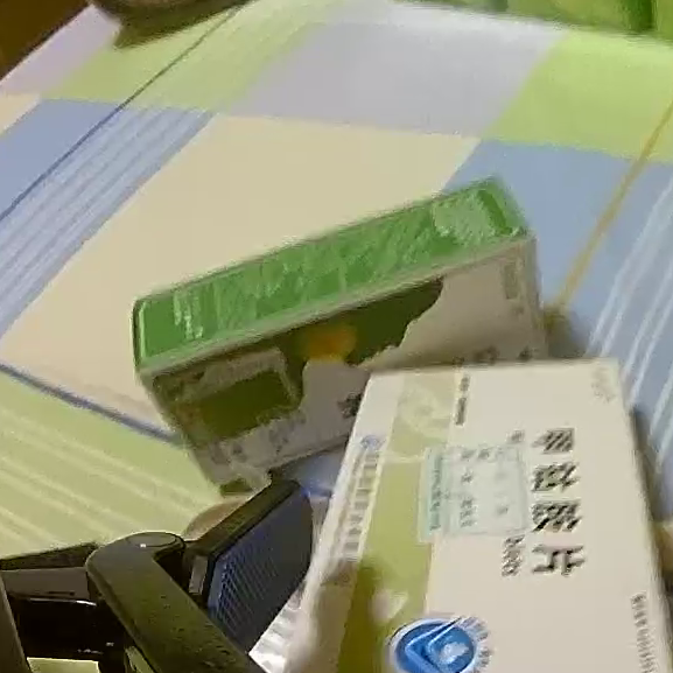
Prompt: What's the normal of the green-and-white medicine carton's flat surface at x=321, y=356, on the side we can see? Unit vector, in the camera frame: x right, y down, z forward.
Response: (0.17, 0.64, -0.75)

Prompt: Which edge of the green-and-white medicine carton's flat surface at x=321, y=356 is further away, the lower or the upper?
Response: lower

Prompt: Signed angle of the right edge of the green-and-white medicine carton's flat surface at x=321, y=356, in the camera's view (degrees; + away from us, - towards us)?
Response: 12

